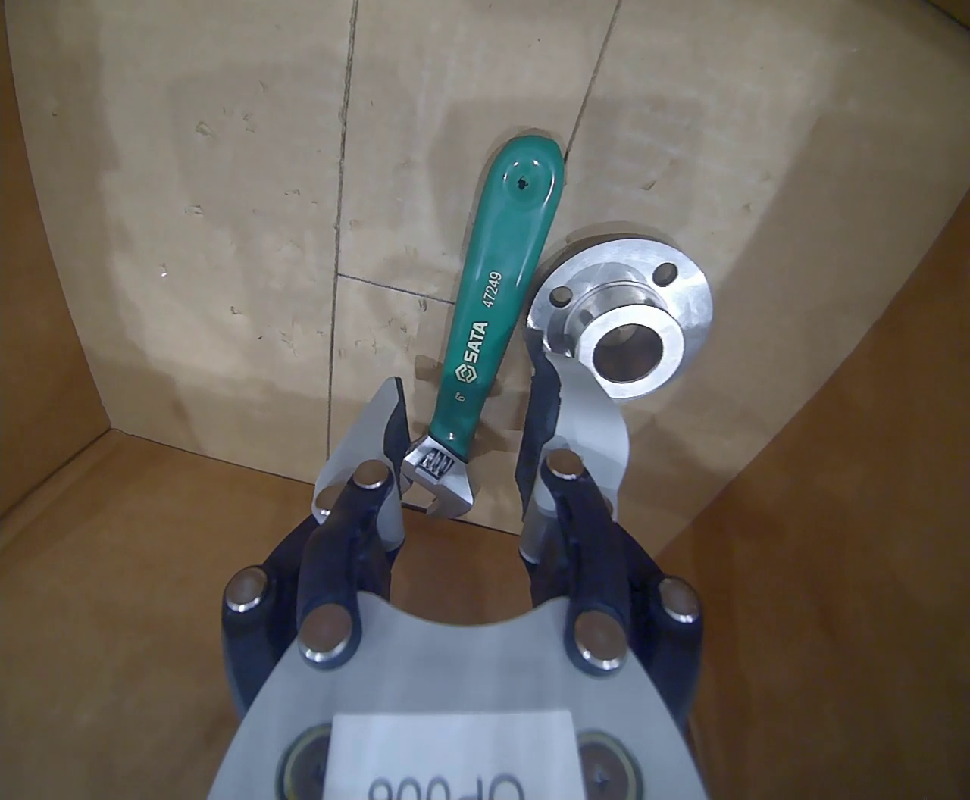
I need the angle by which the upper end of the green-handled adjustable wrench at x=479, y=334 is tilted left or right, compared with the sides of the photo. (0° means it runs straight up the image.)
17° right
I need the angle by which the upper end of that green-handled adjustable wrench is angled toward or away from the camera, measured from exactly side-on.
33° toward
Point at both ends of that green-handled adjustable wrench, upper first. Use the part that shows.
x=538, y=135 and x=425, y=512
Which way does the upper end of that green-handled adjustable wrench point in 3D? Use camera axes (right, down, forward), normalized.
[0.27, -0.77, -0.57]
